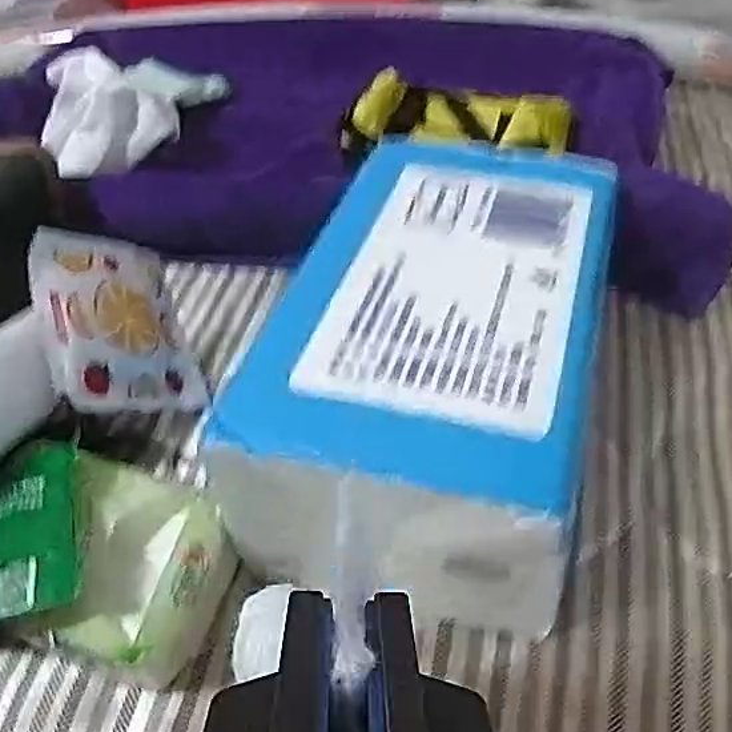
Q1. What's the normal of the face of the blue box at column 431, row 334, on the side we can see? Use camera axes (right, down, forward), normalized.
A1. (-0.05, -0.73, -0.68)

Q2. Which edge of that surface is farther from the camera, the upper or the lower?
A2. upper

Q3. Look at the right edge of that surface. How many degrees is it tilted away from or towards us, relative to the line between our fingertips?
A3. 4 degrees towards

